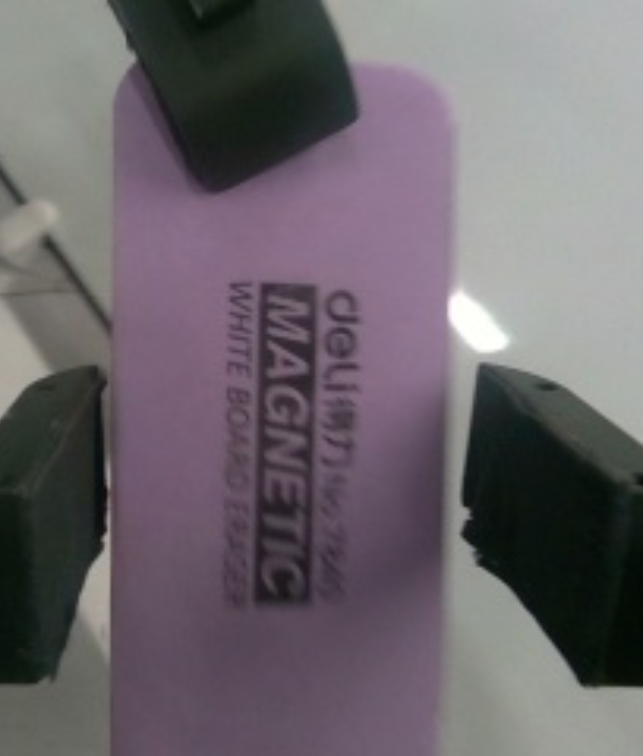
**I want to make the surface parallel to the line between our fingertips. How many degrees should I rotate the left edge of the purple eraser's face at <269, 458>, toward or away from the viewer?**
0 degrees

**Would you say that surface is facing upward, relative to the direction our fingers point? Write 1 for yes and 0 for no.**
1

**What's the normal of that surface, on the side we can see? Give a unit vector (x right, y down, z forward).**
x=0.14, y=0.02, z=-0.99

